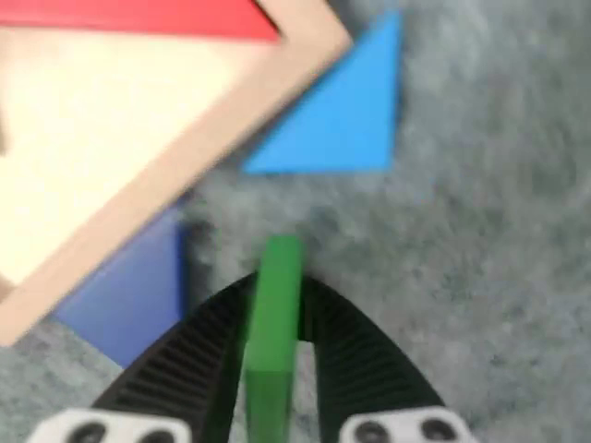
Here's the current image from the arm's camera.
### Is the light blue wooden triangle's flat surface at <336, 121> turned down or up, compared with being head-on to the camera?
Down

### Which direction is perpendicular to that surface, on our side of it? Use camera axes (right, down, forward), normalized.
x=-0.07, y=0.43, z=-0.90

